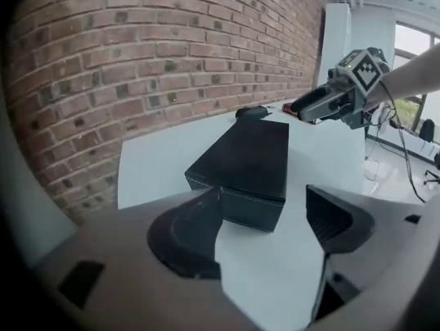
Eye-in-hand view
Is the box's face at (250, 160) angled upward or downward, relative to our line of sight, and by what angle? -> up by 49 degrees
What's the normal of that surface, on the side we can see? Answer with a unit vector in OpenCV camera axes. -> [-0.11, -0.73, -0.67]
